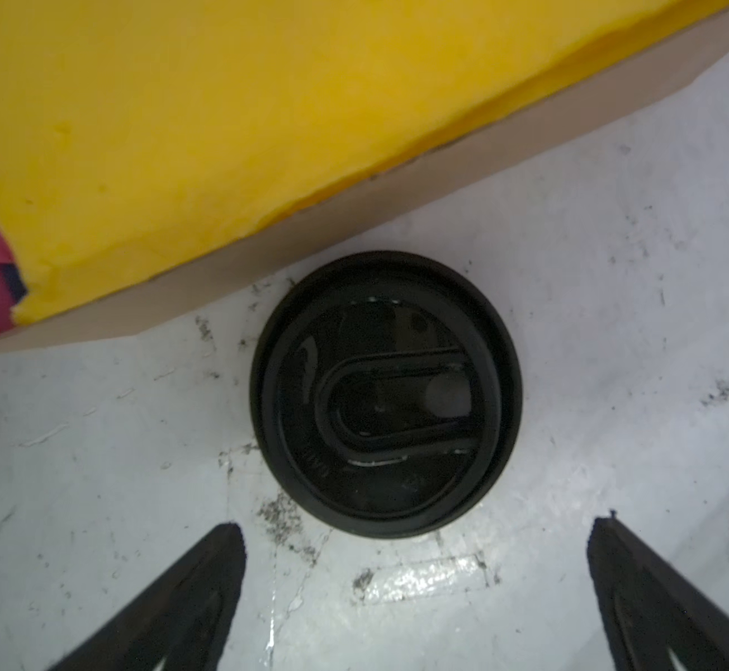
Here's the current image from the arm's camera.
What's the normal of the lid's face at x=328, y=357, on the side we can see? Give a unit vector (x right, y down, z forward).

x=-0.12, y=0.01, z=-0.99

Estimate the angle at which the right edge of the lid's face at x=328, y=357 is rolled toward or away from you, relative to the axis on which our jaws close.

0 deg

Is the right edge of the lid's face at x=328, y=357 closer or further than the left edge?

closer

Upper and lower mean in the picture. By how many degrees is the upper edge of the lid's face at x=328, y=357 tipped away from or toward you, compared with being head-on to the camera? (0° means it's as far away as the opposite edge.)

toward by 3 deg

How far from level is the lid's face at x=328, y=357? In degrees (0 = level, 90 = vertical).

6 deg

